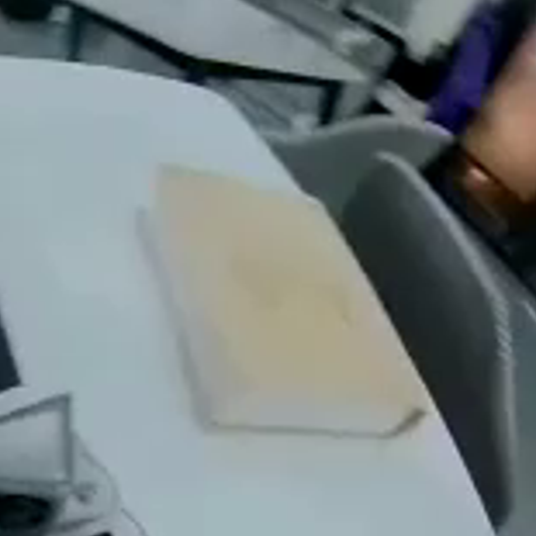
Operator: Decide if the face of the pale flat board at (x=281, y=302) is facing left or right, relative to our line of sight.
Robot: right
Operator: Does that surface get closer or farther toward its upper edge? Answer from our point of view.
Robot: farther
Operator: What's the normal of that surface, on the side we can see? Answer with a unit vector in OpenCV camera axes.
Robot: x=0.38, y=-0.73, z=-0.56
